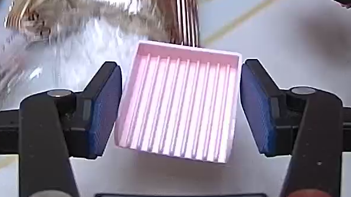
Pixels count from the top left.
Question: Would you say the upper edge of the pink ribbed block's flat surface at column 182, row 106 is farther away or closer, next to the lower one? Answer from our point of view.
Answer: farther away

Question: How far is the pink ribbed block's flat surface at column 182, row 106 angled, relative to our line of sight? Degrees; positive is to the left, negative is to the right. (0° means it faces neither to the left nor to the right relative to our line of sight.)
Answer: 3

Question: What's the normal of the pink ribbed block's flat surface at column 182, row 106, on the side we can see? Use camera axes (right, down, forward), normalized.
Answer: [-0.06, -0.36, -0.93]

